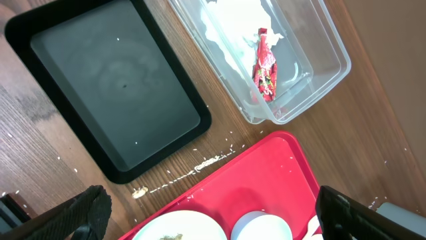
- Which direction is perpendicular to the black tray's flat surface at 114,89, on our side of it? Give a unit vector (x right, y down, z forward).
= x=0.29, y=0.00, z=-0.96
